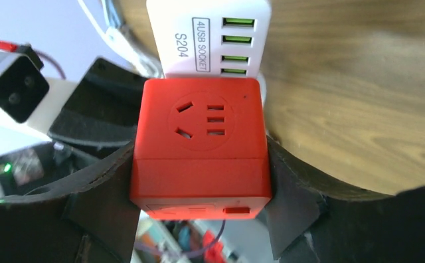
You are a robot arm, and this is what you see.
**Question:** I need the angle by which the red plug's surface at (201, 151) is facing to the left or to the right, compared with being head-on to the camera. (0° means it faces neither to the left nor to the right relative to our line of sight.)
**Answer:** Left by 2°.

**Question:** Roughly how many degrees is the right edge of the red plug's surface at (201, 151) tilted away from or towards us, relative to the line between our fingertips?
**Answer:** Away by 1°.

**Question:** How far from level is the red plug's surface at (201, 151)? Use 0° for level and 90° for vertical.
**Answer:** 79°.

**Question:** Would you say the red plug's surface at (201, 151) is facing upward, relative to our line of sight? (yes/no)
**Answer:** Yes.

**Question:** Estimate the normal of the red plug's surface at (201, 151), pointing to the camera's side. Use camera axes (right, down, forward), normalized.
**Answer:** x=0.00, y=-0.34, z=-0.94

